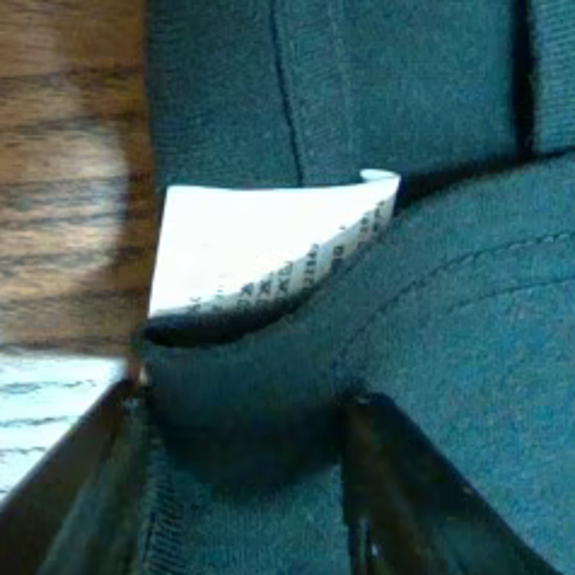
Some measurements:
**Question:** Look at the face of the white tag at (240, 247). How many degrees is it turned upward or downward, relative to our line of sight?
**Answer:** Downward by 25 degrees.

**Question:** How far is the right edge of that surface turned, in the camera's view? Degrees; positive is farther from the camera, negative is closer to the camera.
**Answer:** 10

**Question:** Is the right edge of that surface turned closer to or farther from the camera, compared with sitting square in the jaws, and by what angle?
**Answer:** Farther from the camera by 11 degrees.

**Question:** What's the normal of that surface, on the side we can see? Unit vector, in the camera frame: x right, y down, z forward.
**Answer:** [0.22, 0.46, -0.86]

